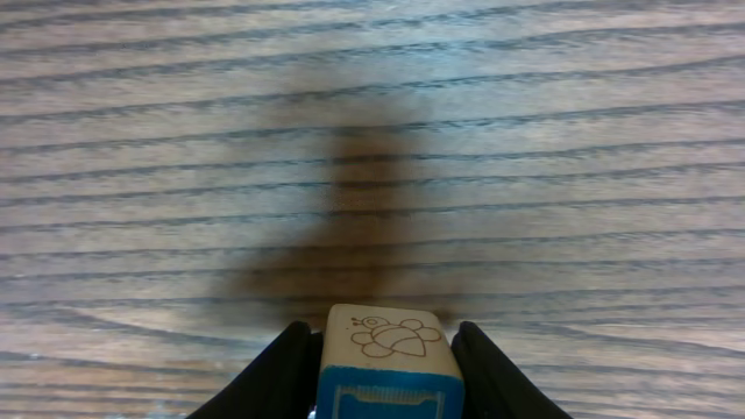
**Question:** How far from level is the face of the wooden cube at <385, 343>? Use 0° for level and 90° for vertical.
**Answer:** 85 degrees.

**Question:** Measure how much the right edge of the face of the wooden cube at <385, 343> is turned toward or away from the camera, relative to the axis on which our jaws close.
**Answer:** Away from the camera by 4 degrees.

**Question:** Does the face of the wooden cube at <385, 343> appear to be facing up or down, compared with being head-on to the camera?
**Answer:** Up.

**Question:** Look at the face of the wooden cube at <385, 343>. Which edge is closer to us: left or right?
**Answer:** The left edge.

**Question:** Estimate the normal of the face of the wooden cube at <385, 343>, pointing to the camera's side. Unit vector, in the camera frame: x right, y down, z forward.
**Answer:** [0.08, -0.97, -0.24]

